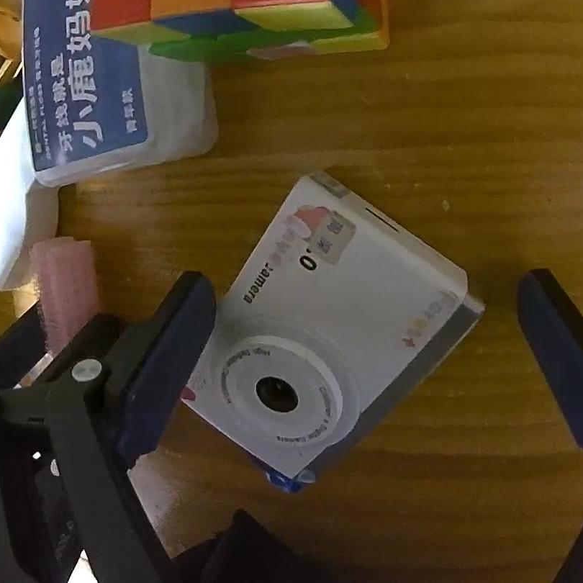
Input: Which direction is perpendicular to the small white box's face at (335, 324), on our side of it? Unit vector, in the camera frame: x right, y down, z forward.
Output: x=-0.30, y=0.32, z=-0.90
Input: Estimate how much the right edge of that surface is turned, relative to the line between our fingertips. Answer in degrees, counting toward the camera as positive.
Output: 8
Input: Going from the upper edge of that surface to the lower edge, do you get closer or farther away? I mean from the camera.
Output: Farther away
